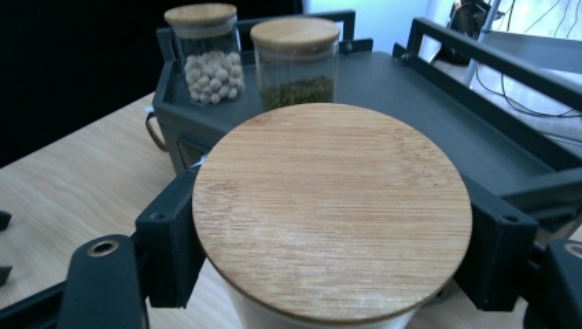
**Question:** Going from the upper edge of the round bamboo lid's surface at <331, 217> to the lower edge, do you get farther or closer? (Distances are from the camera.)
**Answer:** Closer

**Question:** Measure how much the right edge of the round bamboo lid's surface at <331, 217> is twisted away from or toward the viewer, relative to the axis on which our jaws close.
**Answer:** Toward by 1°

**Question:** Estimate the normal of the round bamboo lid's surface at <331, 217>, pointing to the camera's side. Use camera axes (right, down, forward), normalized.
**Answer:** [0.00, -0.69, -0.72]

